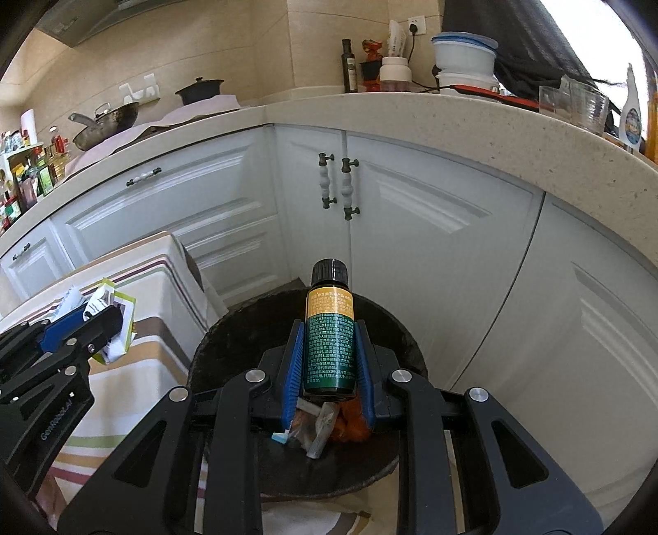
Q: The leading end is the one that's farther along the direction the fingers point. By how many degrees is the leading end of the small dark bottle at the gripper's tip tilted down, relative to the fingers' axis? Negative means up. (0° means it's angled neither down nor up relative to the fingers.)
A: -35
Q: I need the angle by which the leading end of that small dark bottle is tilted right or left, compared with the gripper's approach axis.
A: 0 degrees
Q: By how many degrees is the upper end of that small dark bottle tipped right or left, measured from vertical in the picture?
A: 0 degrees
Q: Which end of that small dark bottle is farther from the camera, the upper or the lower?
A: the upper end
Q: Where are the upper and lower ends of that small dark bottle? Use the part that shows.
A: column 330, row 258 and column 330, row 402
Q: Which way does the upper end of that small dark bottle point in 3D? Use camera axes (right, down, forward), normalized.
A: [0.00, -0.77, 0.64]
